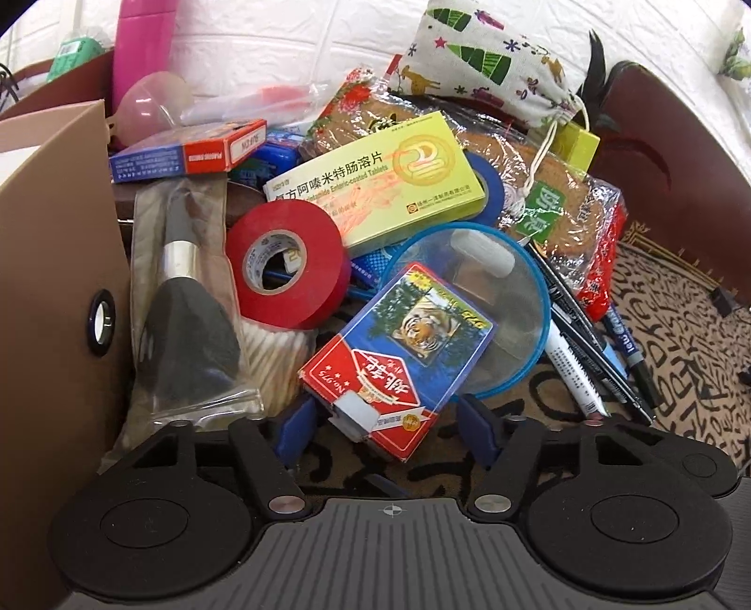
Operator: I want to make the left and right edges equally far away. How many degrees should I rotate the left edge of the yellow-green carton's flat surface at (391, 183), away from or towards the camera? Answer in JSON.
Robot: {"turn": "towards", "degrees": 10}
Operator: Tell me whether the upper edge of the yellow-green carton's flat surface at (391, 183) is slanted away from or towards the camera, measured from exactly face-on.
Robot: away
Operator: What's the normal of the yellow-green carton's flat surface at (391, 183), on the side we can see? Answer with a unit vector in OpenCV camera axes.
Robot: x=-0.20, y=-0.12, z=-0.97
